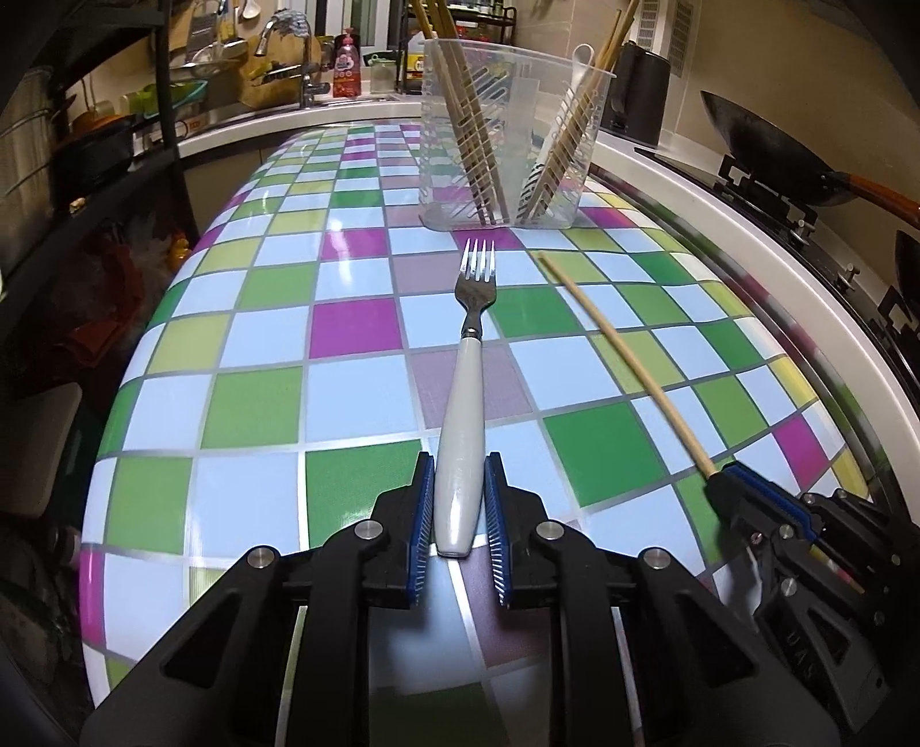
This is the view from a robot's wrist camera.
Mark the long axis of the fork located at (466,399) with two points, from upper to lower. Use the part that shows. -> (479,240) and (452,558)
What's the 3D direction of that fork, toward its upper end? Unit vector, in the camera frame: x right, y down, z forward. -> (0.08, -0.69, 0.72)
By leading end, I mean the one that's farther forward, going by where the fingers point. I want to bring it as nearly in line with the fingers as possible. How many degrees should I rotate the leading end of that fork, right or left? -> Turn it left by 5°
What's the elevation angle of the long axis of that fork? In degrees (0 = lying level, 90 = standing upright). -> 4°
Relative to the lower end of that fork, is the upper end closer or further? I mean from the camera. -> Further
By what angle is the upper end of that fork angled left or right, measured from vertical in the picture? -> Right by 5°
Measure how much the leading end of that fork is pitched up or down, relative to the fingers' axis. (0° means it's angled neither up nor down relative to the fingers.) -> Up by 29°
